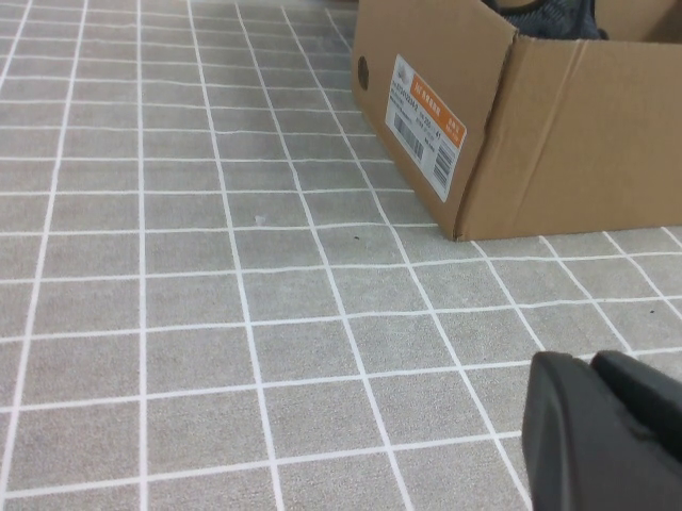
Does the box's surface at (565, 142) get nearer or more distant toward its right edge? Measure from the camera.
more distant
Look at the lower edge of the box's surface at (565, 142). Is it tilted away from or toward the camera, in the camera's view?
away
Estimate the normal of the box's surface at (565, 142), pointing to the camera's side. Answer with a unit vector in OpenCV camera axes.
x=0.29, y=0.66, z=-0.69
